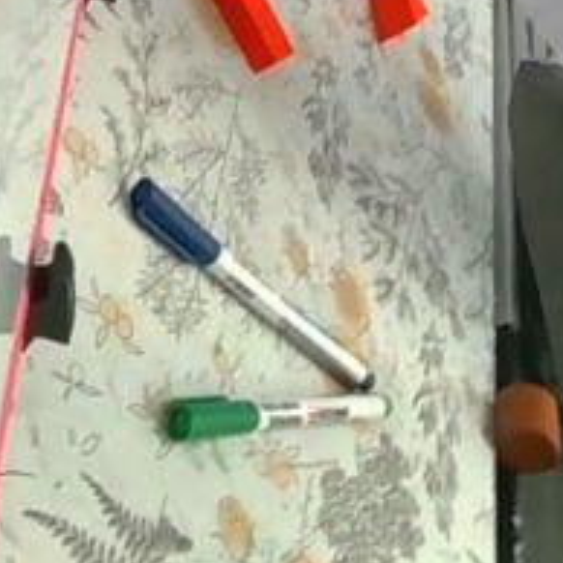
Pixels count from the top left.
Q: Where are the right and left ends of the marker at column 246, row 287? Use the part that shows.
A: column 369, row 389 and column 129, row 190
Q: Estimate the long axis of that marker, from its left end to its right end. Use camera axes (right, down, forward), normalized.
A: [0.60, 0.49, 0.63]
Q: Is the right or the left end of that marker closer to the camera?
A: The left end.
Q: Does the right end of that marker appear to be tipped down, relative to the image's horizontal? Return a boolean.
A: True
